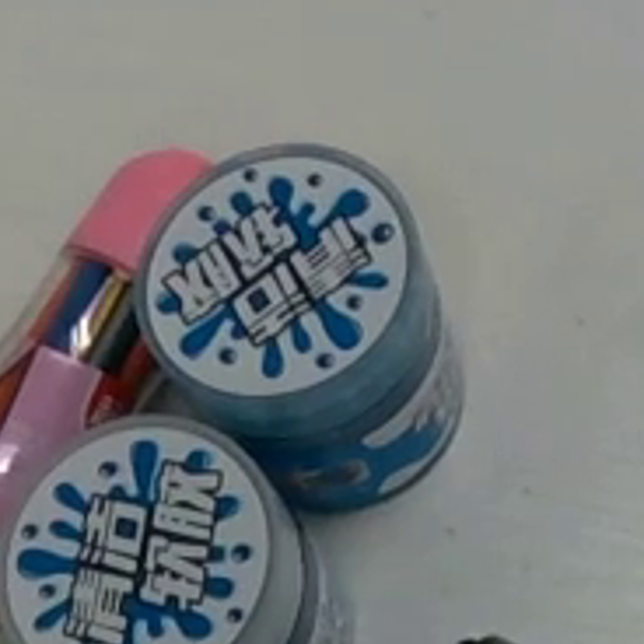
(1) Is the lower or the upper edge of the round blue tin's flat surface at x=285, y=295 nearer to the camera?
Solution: the lower edge
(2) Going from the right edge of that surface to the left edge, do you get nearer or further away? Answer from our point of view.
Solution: further away
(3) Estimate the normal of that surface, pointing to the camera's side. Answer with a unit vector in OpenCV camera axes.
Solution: (-0.21, -0.45, -0.87)
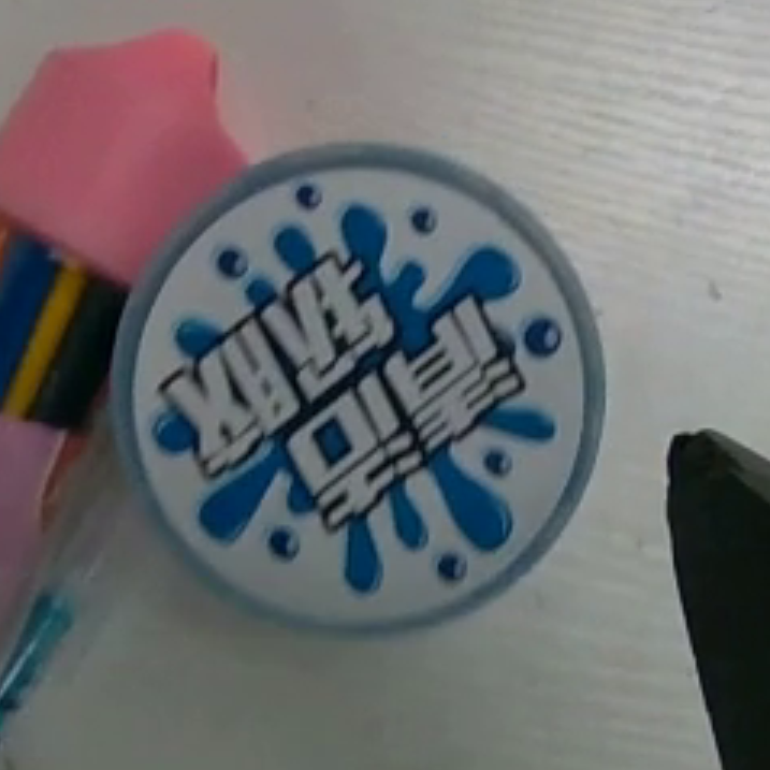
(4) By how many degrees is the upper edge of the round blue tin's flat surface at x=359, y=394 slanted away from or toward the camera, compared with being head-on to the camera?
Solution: 0 degrees
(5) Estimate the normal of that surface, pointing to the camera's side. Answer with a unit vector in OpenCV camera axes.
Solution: (-0.02, -0.01, -1.00)
